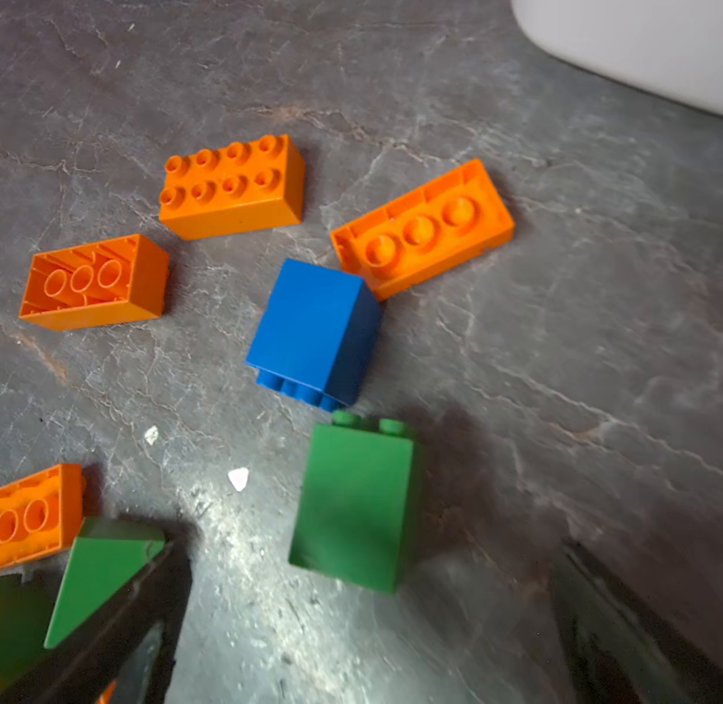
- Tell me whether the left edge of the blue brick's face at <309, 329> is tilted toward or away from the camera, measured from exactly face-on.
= away
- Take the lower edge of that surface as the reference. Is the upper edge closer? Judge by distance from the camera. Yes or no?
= no
